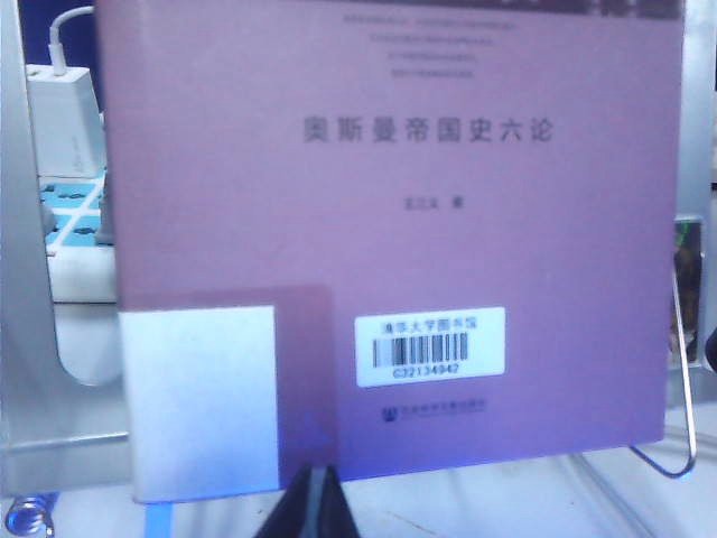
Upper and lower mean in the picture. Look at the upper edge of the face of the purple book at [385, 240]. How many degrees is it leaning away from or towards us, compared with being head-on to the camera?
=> 6° towards
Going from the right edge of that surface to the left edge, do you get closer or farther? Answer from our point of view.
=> closer
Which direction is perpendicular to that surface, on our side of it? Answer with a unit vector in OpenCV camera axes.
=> (0.18, 0.16, -0.97)
